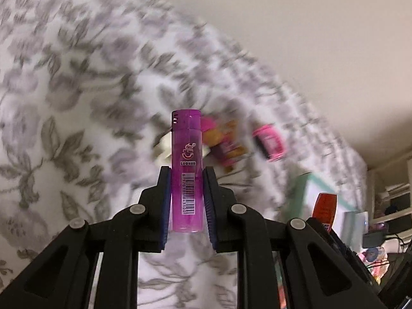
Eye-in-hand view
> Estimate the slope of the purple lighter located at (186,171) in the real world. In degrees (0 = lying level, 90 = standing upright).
11°
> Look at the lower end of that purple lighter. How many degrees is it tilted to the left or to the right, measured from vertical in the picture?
to the right by 1°
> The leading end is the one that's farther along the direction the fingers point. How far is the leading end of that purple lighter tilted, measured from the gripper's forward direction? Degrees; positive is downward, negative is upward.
-60
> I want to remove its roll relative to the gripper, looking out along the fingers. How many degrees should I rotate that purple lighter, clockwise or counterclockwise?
turn it clockwise by 1°
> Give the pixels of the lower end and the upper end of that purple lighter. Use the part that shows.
(187,232) and (185,109)
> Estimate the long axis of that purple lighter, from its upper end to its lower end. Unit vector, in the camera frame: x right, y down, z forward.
x=0.03, y=1.00, z=-0.08
